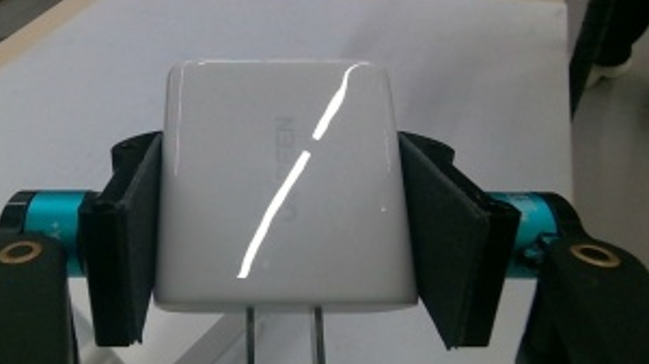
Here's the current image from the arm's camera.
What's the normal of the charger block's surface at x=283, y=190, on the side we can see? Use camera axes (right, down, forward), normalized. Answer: (0.18, -0.33, -0.93)
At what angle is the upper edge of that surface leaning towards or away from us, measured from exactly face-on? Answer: 18° away.
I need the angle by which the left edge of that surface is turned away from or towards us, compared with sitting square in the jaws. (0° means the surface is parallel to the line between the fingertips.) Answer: 0°.
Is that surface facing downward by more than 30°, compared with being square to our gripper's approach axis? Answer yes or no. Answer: No.
